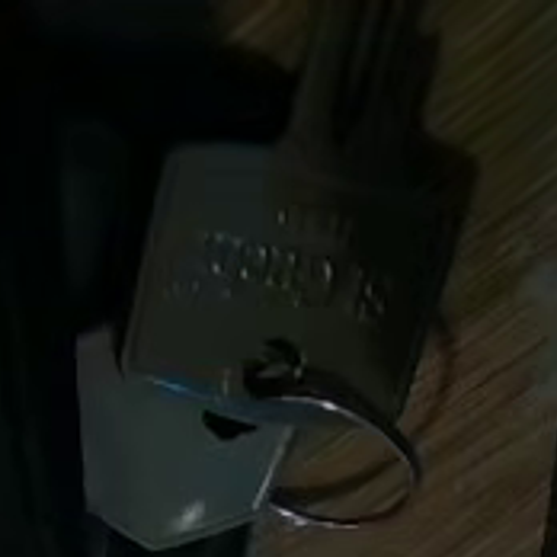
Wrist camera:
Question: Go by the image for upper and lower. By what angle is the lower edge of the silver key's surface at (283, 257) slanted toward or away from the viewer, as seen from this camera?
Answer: 6° away from the viewer.

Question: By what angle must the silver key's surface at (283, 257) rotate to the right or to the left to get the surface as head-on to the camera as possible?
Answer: Turn it 22° to the left.

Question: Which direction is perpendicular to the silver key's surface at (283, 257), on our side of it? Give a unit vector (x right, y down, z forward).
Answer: [0.37, 0.12, -0.92]

